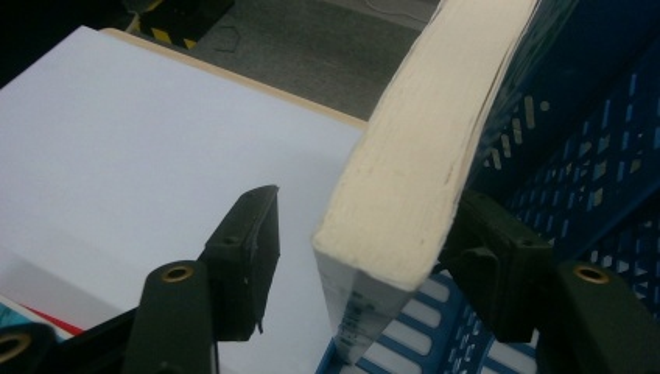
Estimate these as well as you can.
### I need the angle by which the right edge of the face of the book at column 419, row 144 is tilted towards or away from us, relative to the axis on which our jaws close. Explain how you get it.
Normal (right, down, forward): [-0.05, -0.48, -0.87]
Line between the fingertips: [1.00, 0.01, 0.01]
Result: 4° towards us

